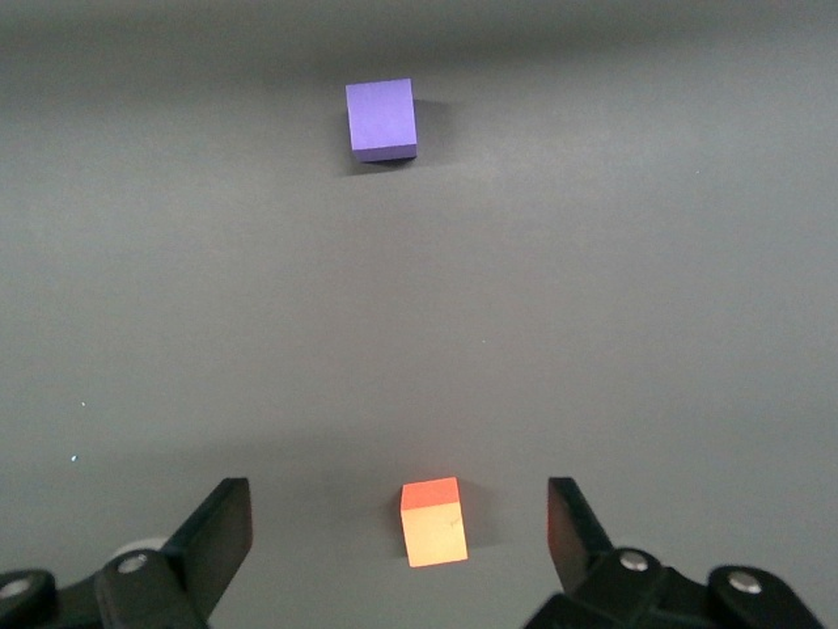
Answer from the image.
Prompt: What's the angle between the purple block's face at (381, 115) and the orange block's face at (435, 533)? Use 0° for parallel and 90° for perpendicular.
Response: 2°

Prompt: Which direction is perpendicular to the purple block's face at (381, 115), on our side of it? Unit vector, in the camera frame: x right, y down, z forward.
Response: (-0.01, 0.11, -0.99)

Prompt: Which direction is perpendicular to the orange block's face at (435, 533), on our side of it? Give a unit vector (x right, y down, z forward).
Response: (0.01, 0.09, -1.00)

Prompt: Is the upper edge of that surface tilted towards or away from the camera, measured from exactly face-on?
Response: Towards

